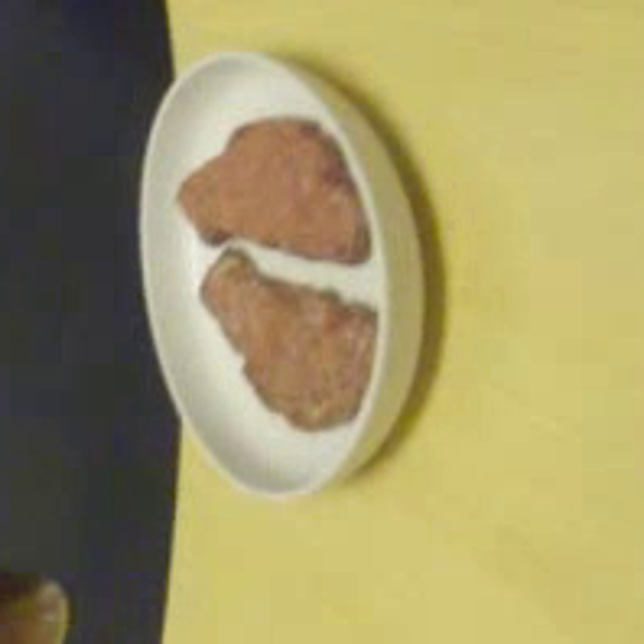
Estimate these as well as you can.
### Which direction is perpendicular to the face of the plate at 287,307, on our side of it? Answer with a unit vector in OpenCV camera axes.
(-0.81, 0.06, -0.58)

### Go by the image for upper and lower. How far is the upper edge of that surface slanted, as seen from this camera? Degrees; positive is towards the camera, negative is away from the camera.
7

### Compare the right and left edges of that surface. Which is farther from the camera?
The left edge

